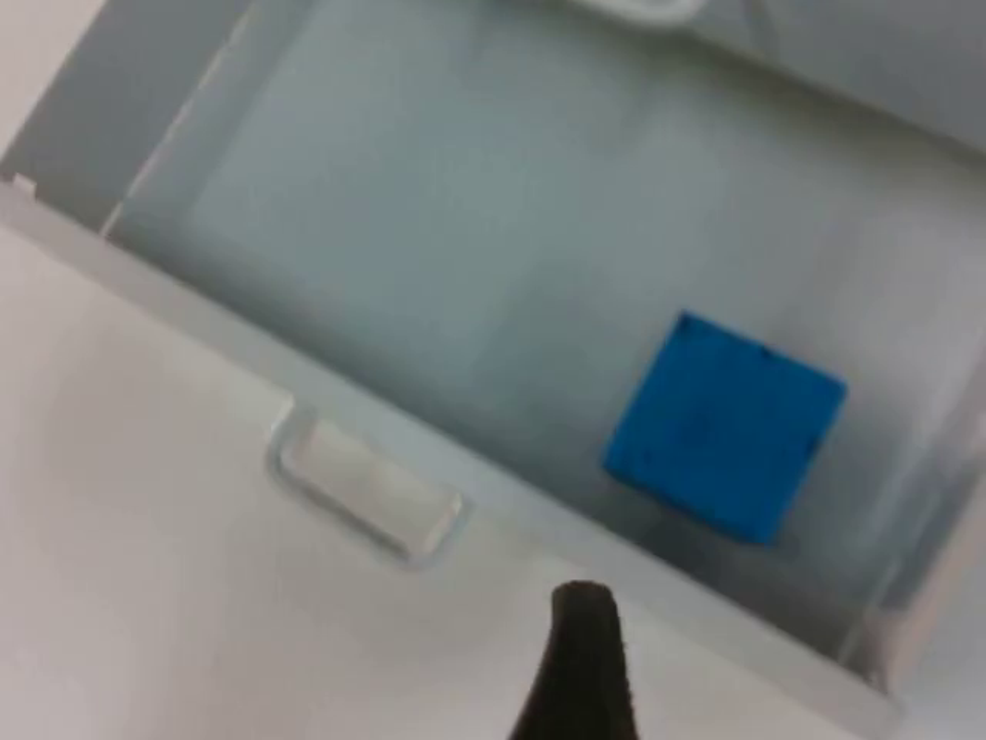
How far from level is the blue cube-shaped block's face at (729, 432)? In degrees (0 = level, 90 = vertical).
5 degrees
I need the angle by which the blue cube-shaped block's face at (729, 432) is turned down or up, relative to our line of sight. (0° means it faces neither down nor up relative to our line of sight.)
13 degrees up
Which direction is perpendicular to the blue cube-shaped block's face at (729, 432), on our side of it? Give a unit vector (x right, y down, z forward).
[-0.18, -0.28, -0.94]
